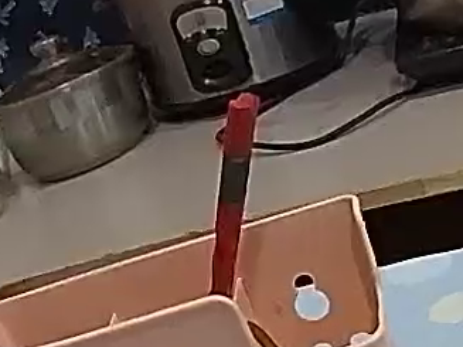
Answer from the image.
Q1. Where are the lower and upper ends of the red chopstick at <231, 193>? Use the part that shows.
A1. <220, 295> and <243, 91>

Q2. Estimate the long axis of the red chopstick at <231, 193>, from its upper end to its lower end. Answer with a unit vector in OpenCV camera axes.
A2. (-0.10, 0.90, 0.43)

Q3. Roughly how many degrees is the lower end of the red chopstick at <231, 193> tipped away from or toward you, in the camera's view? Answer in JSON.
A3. {"direction": "away", "degrees": 27}

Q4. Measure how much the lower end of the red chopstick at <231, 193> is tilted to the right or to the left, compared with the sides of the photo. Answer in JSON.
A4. {"direction": "left", "degrees": 6}

